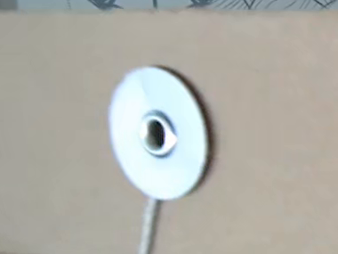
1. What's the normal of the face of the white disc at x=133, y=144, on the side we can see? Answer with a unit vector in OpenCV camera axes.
[-0.79, 0.19, -0.59]
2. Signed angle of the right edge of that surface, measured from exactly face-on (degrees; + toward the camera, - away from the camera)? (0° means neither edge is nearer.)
55
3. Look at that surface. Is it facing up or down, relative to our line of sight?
Down
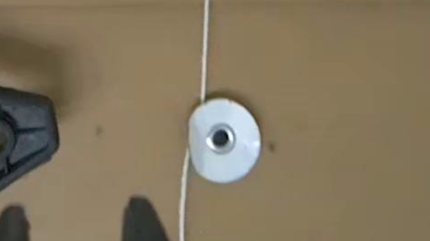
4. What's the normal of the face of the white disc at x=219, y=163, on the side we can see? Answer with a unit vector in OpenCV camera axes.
[0.10, 0.32, -0.94]
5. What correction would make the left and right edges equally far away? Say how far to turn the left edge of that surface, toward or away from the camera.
Turn it 6 degrees away from the camera
